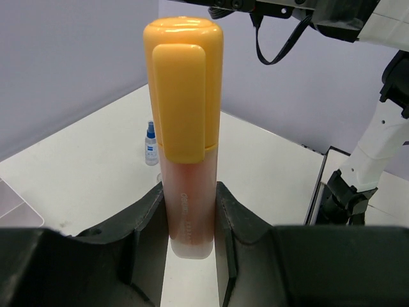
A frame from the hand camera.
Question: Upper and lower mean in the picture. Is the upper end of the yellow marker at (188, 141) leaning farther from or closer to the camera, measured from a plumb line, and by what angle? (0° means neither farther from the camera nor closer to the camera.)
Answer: 2° farther

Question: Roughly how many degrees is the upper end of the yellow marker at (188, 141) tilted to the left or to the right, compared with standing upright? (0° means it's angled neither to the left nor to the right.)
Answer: 7° left

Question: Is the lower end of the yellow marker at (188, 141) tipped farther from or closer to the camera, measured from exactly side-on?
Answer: farther

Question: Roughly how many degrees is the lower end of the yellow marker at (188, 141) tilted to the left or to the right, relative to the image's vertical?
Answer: 1° right

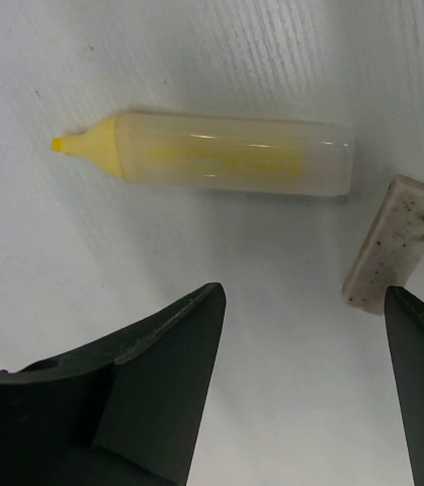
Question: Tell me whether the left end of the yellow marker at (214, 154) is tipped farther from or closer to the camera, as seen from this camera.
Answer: farther

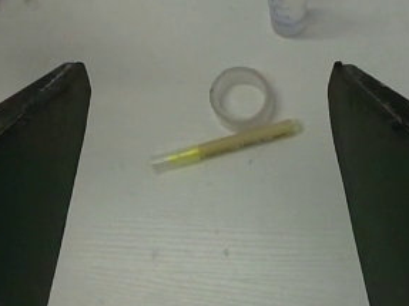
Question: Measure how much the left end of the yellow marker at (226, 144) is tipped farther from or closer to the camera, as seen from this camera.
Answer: 5° farther

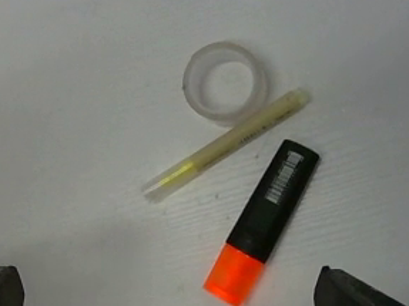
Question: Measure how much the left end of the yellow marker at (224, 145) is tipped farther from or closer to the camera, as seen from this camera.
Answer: 8° farther

